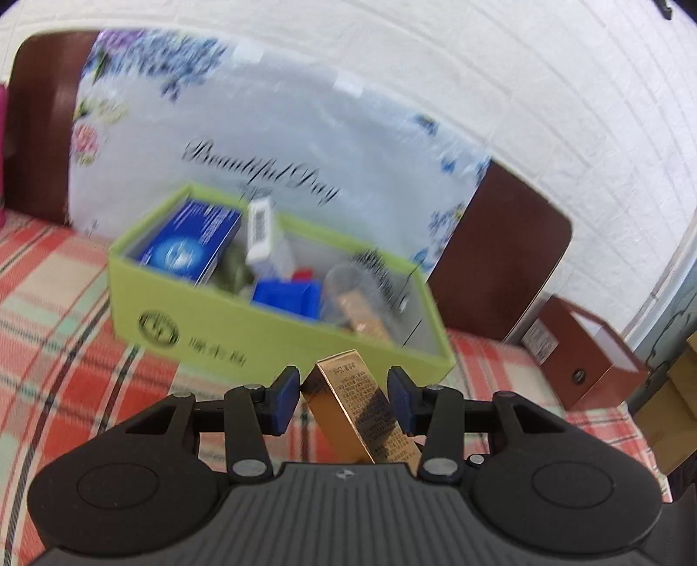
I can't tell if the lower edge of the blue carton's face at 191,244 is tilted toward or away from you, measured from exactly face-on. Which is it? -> toward me
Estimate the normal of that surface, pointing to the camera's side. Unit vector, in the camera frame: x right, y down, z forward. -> [0.29, -0.70, -0.65]
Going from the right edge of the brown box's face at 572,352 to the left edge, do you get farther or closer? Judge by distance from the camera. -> farther
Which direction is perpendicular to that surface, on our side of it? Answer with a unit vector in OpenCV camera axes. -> [-0.90, -0.24, -0.35]
